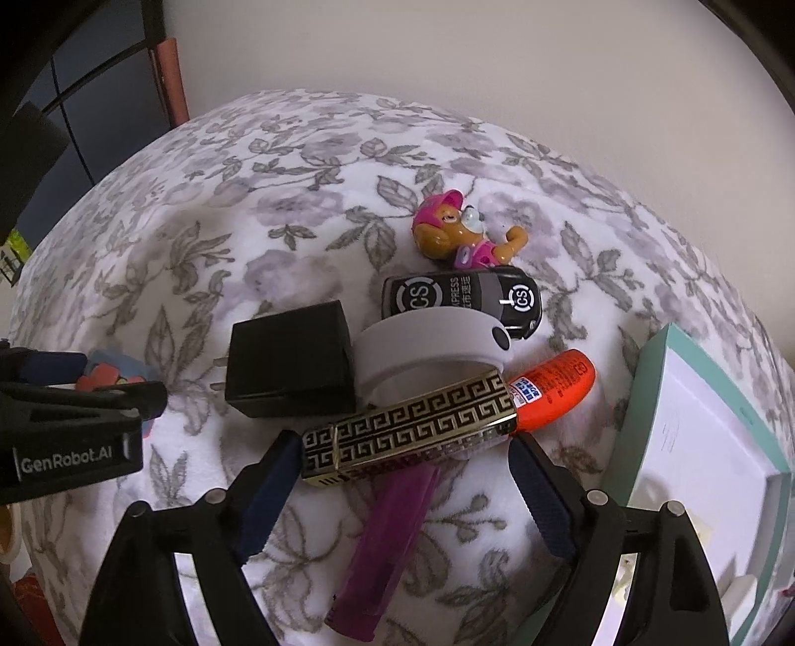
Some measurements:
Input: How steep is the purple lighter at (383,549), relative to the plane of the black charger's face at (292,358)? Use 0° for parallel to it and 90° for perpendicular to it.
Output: 2 degrees
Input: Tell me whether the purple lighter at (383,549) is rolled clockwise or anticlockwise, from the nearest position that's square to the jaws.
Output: Clockwise
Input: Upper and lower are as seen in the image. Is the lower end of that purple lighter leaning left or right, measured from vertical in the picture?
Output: Left
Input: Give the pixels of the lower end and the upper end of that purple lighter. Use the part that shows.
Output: (342,634) and (420,460)
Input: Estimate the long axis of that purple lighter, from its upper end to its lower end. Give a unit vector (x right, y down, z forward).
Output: (-0.38, 0.77, -0.51)
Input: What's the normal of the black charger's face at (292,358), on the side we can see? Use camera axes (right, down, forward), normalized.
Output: (-0.07, -0.54, -0.84)
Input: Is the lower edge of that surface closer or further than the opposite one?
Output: Closer
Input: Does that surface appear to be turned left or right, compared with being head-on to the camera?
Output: Left
